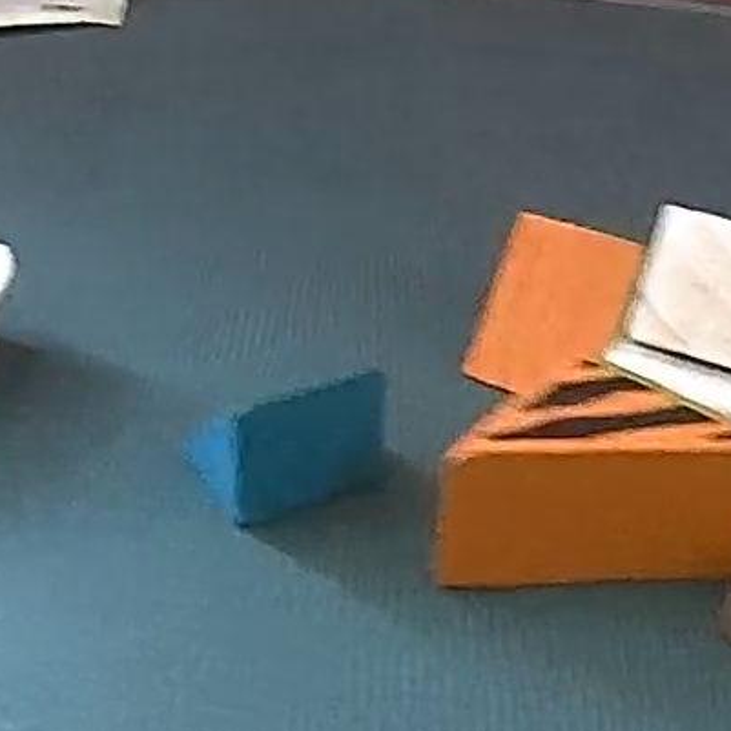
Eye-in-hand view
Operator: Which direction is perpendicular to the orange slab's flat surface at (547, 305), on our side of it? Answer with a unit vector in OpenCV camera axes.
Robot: (-0.37, -0.29, -0.88)
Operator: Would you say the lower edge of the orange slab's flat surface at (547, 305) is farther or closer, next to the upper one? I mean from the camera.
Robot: closer
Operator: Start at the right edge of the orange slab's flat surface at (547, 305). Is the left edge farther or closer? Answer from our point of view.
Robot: farther
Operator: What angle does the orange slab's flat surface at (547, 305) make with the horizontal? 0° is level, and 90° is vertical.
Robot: 45°
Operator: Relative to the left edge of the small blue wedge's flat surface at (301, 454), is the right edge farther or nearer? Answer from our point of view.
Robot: farther
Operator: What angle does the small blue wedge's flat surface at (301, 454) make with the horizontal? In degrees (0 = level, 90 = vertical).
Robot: 90°
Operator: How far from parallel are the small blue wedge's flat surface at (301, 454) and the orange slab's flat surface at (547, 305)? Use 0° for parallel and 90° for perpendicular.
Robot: 73°
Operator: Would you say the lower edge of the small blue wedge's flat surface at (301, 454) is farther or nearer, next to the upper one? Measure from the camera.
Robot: farther
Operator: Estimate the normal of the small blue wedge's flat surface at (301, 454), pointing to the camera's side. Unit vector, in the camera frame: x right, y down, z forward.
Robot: (0.52, 0.48, -0.70)
